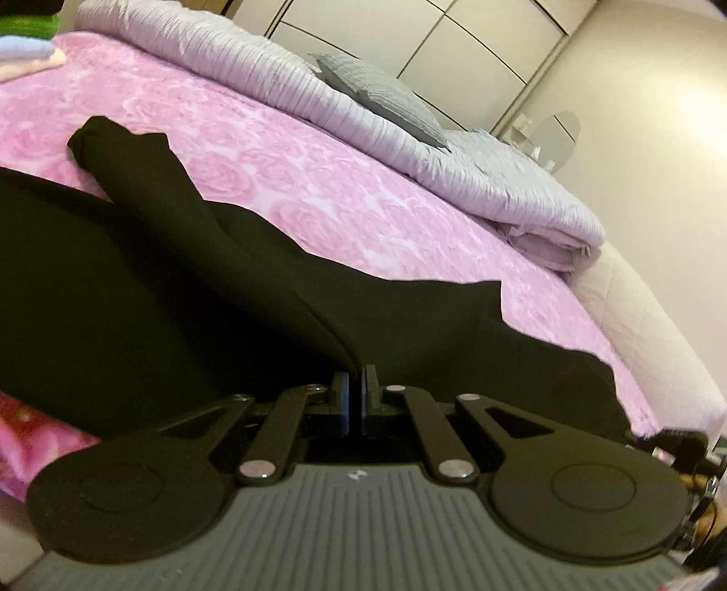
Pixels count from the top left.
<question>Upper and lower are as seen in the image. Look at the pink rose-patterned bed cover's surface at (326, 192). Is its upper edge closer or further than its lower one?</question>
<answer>further</answer>
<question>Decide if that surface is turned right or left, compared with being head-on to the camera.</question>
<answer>right</answer>
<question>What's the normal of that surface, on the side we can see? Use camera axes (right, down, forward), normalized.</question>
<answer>(0.53, -0.67, -0.52)</answer>
